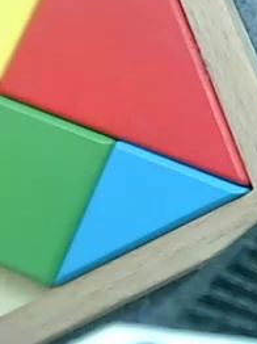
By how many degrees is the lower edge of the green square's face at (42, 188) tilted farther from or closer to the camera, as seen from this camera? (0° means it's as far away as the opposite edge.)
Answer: 1° closer
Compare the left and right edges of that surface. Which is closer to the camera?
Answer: Right
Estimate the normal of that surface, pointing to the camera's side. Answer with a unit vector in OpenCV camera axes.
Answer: [-0.50, -0.03, -0.87]
